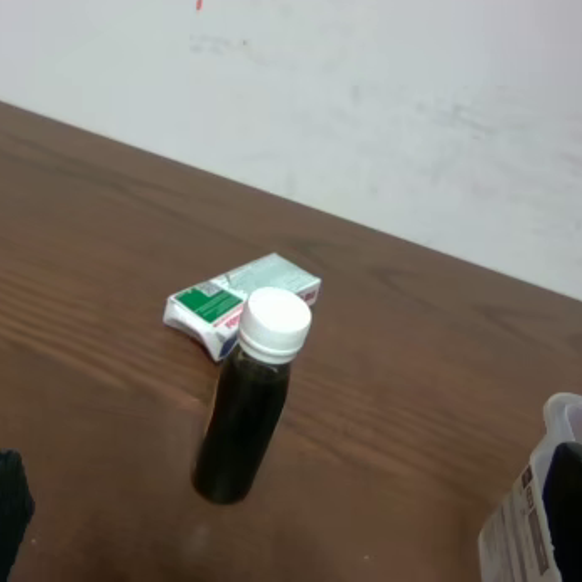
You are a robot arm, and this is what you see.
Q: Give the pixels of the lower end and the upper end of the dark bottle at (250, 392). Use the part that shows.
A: (215, 502) and (282, 289)
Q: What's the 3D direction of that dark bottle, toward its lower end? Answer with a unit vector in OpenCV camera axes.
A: [-0.28, 0.87, 0.41]
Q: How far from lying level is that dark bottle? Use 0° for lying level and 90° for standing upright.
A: 82 degrees
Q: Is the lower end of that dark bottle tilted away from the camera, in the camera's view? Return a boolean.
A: true
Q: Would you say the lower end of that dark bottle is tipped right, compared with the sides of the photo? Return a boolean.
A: false
